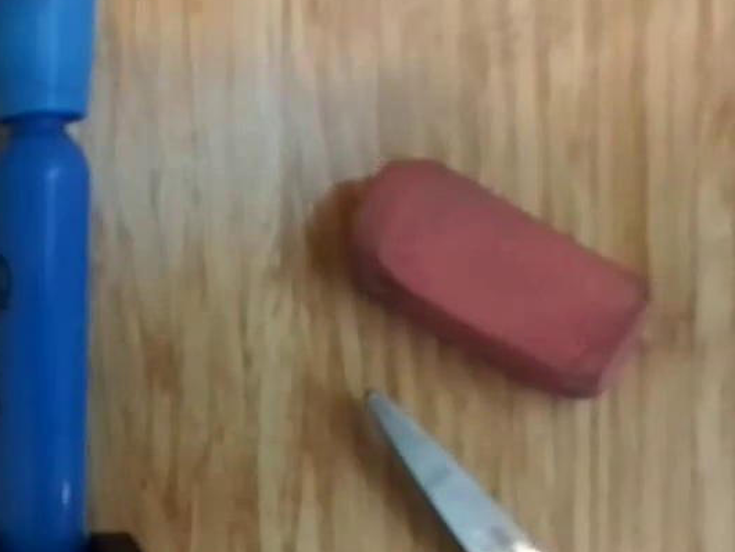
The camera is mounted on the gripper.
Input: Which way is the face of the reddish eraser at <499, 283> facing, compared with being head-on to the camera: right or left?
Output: right
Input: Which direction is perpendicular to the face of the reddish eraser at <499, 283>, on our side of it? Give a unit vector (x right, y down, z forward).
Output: [0.44, -0.04, -0.90]
